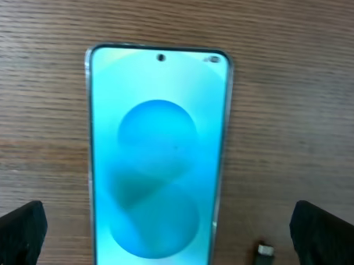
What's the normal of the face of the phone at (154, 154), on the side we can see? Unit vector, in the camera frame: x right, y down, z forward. x=0.15, y=0.26, z=-0.95
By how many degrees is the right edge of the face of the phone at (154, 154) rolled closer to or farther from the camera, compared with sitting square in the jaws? 7 degrees farther from the camera
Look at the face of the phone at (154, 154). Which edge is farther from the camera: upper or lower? the lower edge
